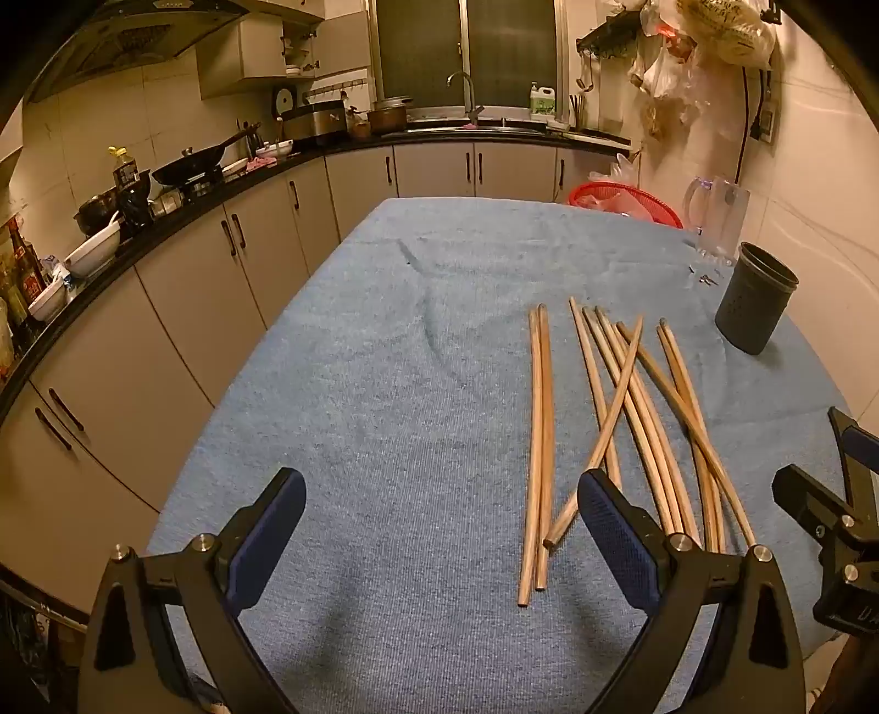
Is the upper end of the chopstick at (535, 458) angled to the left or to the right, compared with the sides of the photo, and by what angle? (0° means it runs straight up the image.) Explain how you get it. Ends: upper (534, 308); lower (523, 606)
Result: right by 2 degrees
